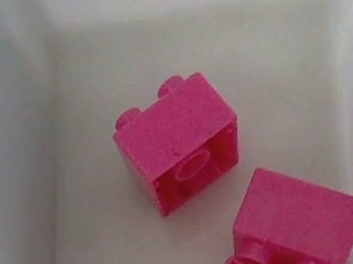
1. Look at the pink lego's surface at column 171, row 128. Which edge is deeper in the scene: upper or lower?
Upper
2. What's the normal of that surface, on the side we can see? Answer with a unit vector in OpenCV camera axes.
[-0.11, -0.46, -0.88]
